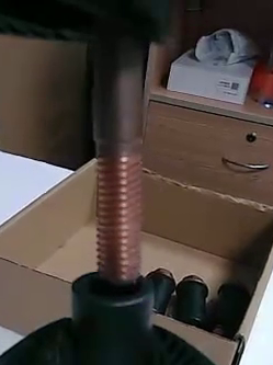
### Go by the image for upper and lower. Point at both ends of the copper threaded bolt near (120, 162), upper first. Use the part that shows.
(118, 26) and (121, 284)

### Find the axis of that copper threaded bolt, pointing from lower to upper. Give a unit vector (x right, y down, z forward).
[0.00, -1.00, -0.09]

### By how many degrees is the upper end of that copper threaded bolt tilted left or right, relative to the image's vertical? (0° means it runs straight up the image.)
left by 1 degree

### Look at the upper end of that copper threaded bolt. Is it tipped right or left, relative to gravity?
left

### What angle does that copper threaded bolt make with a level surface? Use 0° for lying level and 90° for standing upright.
69 degrees

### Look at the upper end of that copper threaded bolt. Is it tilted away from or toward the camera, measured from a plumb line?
away

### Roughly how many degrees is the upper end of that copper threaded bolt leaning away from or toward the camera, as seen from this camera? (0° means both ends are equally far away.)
toward by 3 degrees

